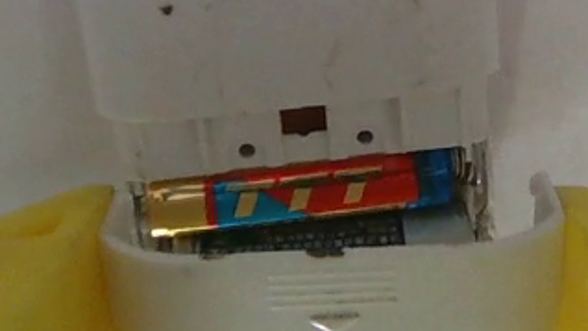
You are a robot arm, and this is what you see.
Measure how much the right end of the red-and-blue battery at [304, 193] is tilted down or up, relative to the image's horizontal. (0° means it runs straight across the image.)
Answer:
6 degrees up
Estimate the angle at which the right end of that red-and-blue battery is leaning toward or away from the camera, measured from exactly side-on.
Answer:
1 degree toward
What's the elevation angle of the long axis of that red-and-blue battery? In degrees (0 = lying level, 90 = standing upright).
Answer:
1 degree
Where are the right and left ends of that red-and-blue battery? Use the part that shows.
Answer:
[459, 177] and [145, 209]
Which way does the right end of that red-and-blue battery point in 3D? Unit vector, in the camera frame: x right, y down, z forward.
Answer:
(1.00, -0.09, -0.03)
